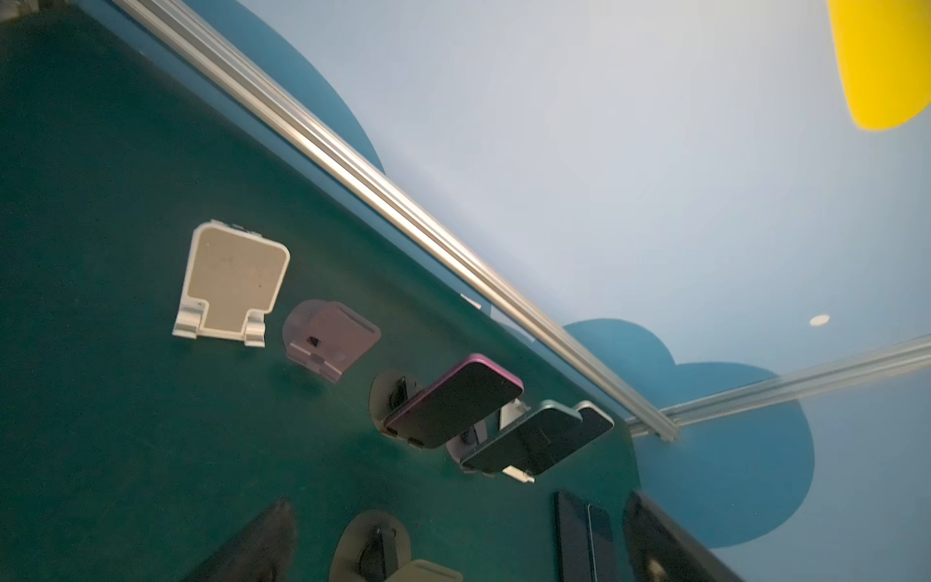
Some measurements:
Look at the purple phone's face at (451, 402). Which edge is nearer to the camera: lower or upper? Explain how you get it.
Normal (right, down, forward): x=0.00, y=0.62, z=-0.79
Result: The upper edge
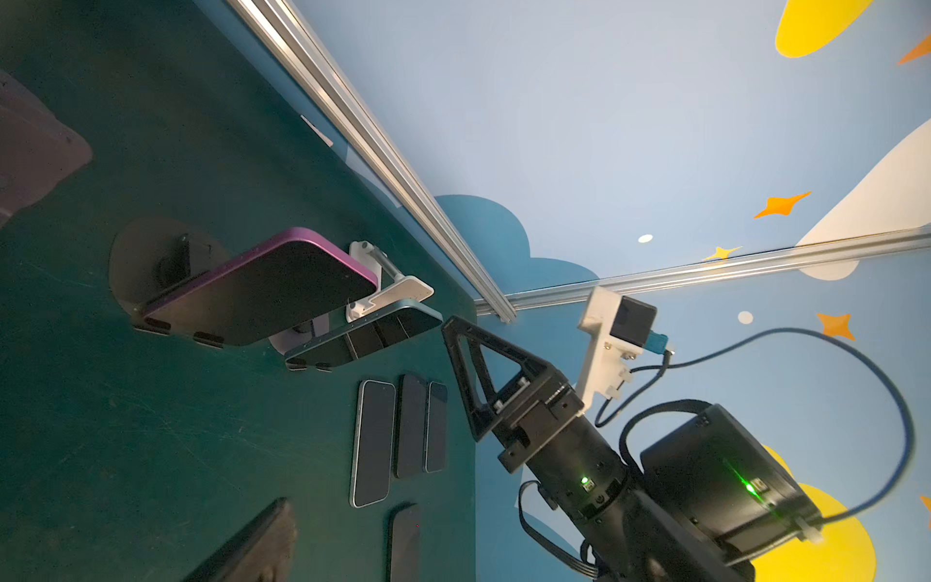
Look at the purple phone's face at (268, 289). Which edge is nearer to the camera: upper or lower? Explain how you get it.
Normal (right, down, forward): x=0.14, y=0.87, z=-0.46
Result: The upper edge
